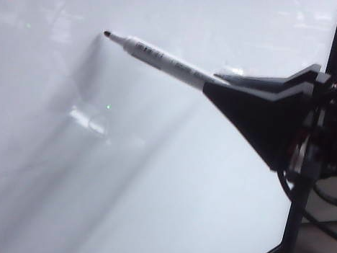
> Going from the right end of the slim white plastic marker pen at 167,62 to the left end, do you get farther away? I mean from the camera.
Yep.
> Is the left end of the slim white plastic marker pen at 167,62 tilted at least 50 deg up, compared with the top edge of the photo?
Nope.
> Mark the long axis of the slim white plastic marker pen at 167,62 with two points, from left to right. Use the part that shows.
104,31 and 224,90
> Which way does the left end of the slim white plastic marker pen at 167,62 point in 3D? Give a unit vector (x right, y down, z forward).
(-0.84, -0.44, 0.32)
